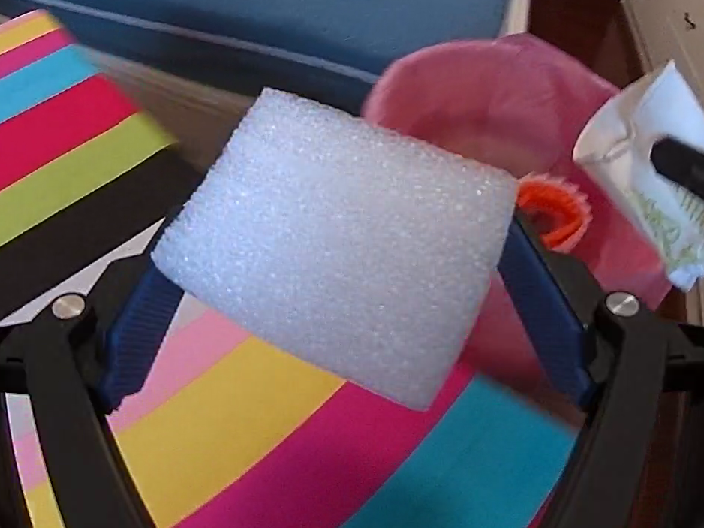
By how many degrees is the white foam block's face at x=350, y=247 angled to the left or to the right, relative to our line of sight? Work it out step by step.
Normal (right, down, forward): [-0.05, -0.20, -0.98]
Result: Left by 3°.
